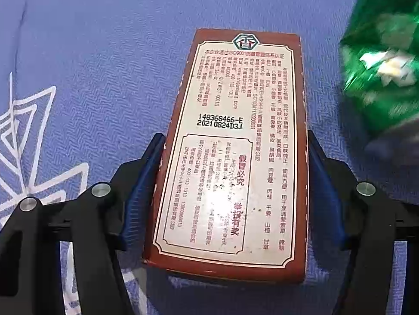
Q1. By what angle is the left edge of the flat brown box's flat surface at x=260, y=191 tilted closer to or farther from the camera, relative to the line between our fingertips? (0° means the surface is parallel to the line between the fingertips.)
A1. Farther from the camera by 5 deg

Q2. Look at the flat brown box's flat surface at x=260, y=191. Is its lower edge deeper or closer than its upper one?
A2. Closer

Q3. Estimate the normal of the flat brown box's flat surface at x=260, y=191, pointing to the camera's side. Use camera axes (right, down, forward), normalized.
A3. (-0.15, -0.45, -0.88)

